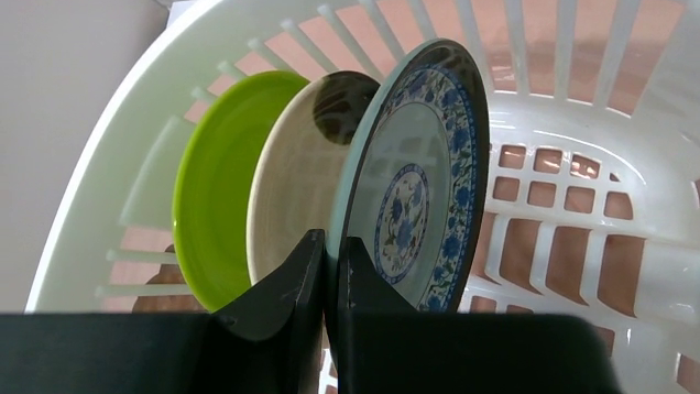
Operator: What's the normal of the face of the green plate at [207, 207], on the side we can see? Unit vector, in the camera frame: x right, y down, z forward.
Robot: x=0.87, y=0.11, z=-0.48
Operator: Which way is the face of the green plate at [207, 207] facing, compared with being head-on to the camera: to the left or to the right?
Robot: To the right.
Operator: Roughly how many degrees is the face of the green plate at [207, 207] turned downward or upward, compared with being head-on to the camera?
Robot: Downward by 10 degrees.
